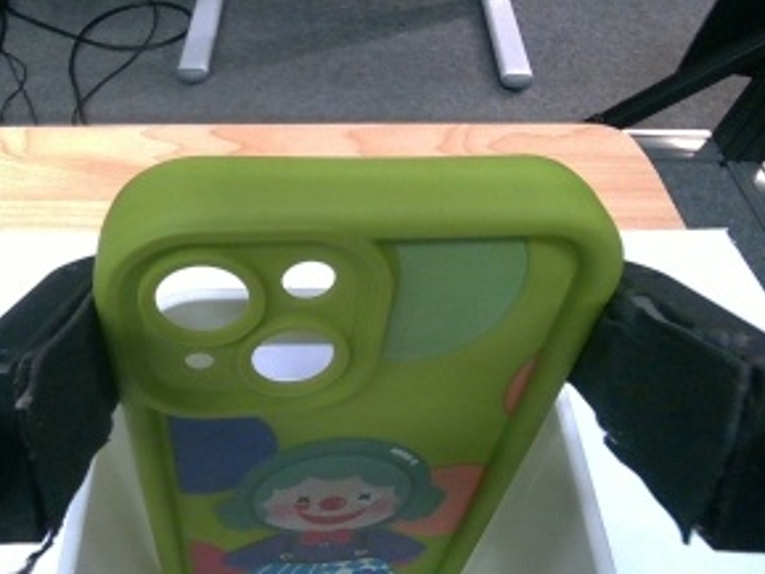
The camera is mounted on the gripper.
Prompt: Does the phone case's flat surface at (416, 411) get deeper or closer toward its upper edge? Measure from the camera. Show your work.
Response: Normal (right, down, forward): (0.19, 0.62, -0.76)
Result: Closer.

